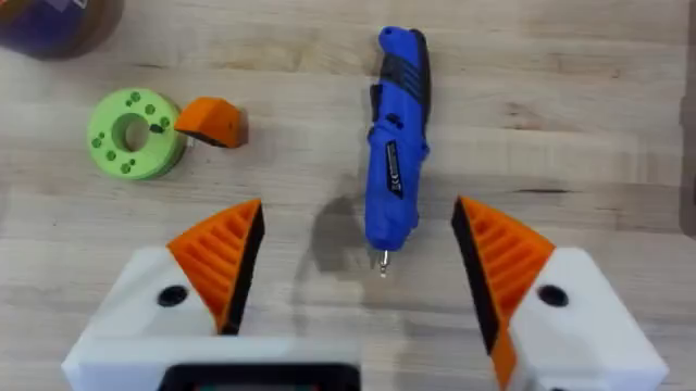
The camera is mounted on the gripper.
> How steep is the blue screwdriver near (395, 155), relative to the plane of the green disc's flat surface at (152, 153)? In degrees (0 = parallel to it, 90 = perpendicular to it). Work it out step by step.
Ends: lower (381, 276); upper (410, 27)
Axis, upper to lower (right, down, forward): x=-0.12, y=0.99, z=-0.09
Other normal: x=-0.06, y=-0.04, z=-1.00
Result: 3°
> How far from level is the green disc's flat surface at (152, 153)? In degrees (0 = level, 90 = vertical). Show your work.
Normal (right, down, forward): x=-0.06, y=-0.04, z=-1.00
Up: x=-0.04, y=-0.04, z=-1.00
Result: 1°
